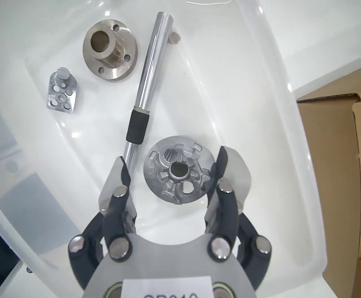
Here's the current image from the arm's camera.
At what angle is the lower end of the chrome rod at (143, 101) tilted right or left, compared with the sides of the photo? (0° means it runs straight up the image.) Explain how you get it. Ends: lower (126, 174); upper (166, 12)
Result: 14 degrees left
